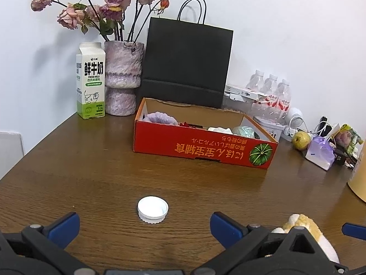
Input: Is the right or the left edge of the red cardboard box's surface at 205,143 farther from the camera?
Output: The right edge.
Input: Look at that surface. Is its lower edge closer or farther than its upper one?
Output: Farther.
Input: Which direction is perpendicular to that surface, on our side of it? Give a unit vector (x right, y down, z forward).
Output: (0.08, 0.42, -0.90)
